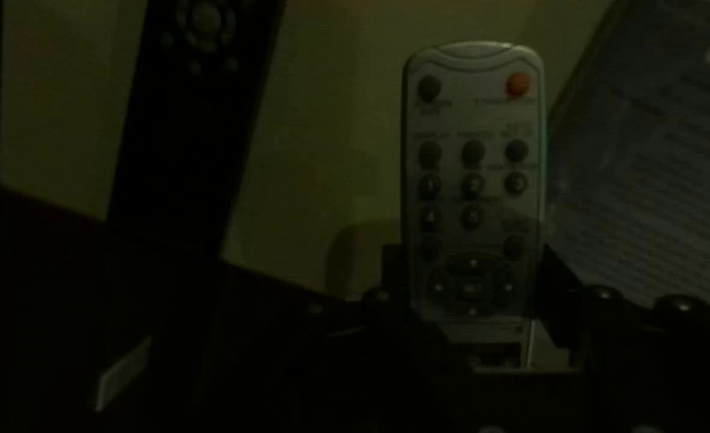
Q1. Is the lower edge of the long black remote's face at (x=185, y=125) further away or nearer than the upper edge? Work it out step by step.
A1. Normal (right, down, forward): [-0.13, 0.32, -0.94]
Result: further away

